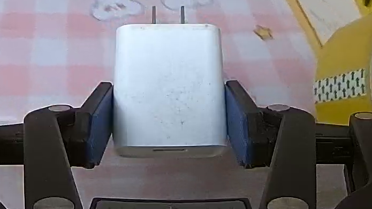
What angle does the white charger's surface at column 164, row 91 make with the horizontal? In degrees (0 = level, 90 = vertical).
24°

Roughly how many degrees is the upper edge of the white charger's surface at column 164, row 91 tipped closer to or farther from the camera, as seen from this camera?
farther from the camera by 15°

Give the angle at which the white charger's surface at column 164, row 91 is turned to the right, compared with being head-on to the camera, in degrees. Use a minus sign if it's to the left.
-3

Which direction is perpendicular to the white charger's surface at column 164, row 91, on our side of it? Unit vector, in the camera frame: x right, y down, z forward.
(0.00, -0.22, -0.98)

